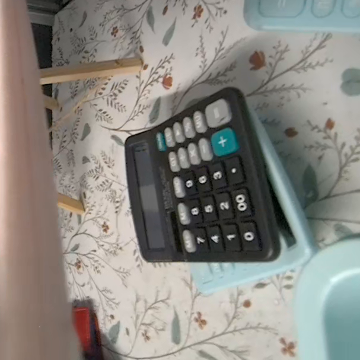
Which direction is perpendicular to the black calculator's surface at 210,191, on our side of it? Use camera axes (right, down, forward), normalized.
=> (-0.81, 0.03, -0.58)
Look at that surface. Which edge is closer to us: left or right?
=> right
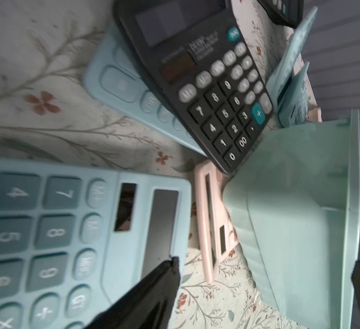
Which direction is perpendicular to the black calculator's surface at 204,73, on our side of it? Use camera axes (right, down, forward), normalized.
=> (0.44, 0.04, -0.90)
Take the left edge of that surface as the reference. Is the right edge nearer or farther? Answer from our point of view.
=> farther
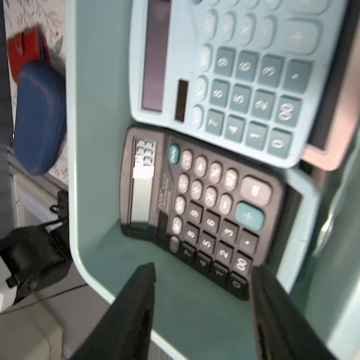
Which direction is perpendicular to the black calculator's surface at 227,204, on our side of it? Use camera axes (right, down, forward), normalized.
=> (-0.57, 0.35, -0.74)
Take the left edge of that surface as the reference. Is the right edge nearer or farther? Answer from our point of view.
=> nearer
